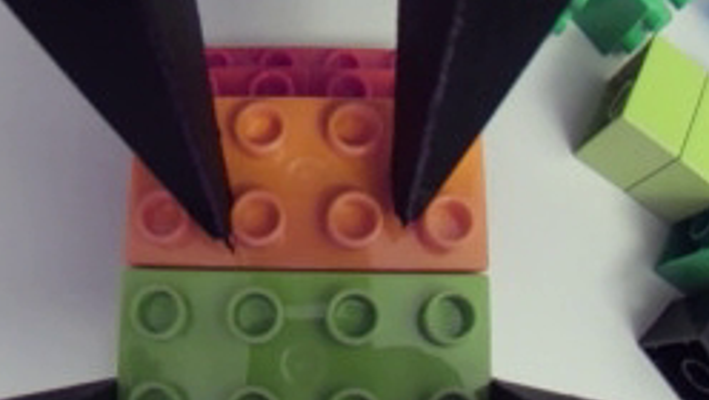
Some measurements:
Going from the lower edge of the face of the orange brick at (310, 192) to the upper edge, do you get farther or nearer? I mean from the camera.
farther
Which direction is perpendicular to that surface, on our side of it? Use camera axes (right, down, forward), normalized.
(0.06, -0.21, -0.98)
